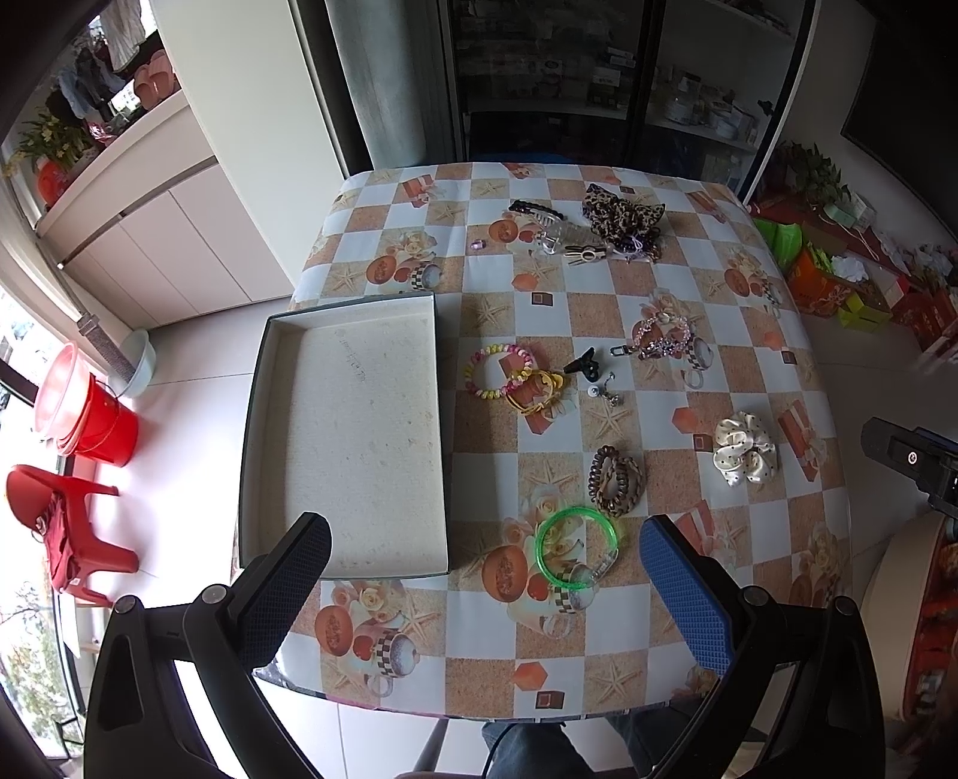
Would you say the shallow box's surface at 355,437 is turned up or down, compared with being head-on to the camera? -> Up.
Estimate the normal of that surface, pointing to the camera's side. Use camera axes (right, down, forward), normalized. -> [-0.02, -0.42, -0.91]
